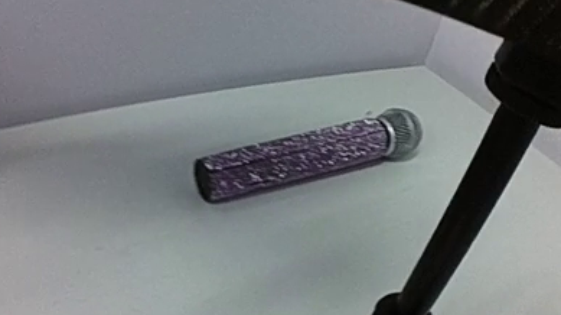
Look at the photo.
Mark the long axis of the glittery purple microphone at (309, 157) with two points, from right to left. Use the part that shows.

(421, 128) and (197, 186)

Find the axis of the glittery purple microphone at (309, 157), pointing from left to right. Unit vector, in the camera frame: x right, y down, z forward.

(0.86, -0.22, 0.46)

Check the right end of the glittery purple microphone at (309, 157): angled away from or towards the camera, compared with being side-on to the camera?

away

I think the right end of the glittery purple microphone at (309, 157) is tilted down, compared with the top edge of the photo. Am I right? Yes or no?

no

